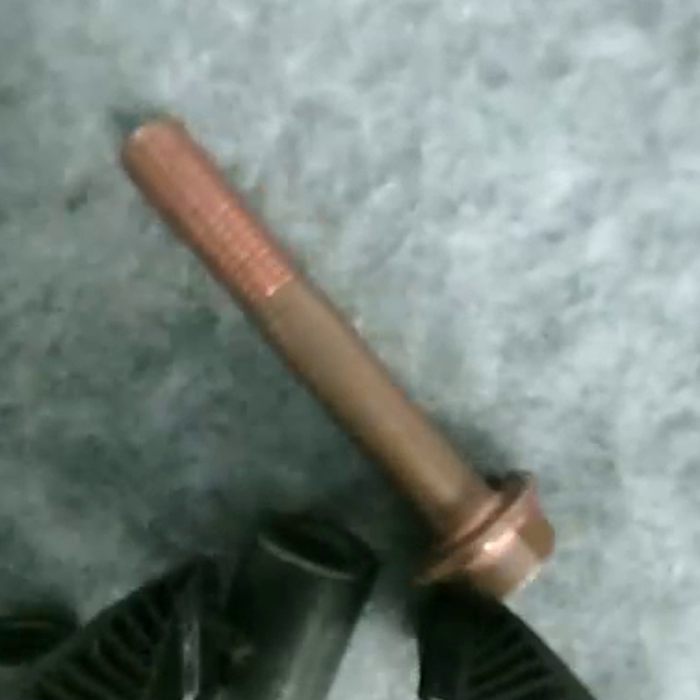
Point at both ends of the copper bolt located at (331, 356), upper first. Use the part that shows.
(129, 128) and (530, 579)
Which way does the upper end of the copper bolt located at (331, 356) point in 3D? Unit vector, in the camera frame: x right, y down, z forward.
(-0.66, -0.75, 0.00)
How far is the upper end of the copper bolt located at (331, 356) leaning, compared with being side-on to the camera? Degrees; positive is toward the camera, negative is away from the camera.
0
